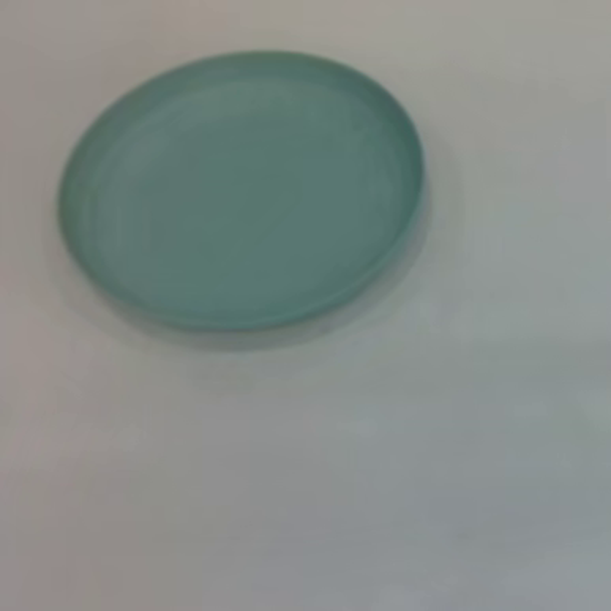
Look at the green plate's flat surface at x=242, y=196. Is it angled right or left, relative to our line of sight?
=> left
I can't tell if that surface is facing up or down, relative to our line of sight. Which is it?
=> up
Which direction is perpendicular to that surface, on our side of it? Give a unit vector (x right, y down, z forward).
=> (-0.14, -0.57, -0.81)
